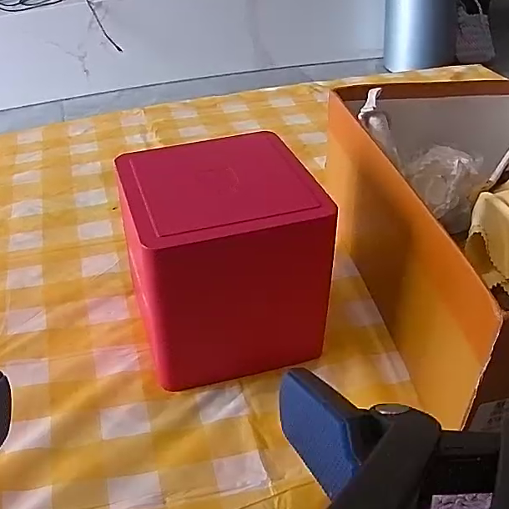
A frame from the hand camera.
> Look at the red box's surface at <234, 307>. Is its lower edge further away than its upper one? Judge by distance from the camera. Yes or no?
Yes.
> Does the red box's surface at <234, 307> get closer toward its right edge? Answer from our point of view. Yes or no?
No.
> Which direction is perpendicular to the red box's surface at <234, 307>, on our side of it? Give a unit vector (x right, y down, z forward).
(0.33, 0.55, -0.77)
